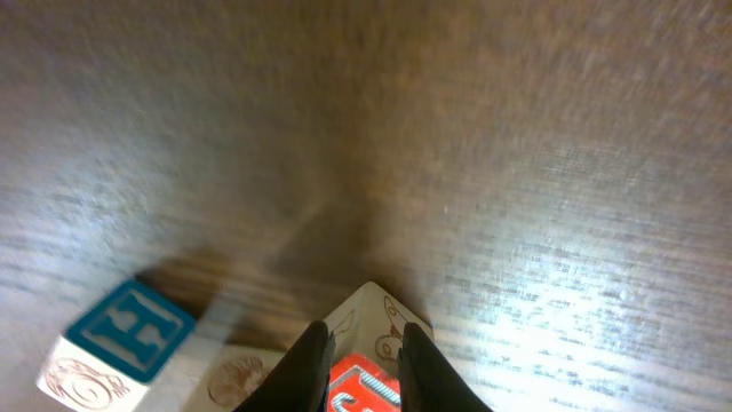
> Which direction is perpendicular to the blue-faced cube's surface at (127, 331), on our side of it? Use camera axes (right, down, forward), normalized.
(0.60, -0.70, -0.39)
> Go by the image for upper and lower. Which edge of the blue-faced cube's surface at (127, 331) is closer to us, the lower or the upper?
The lower edge
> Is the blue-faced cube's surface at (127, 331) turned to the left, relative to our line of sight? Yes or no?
No
